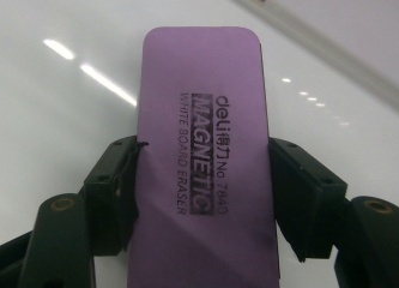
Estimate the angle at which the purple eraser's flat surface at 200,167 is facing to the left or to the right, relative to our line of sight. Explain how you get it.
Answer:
Normal (right, down, forward): x=0.06, y=-0.22, z=-0.97
Result: 4° right
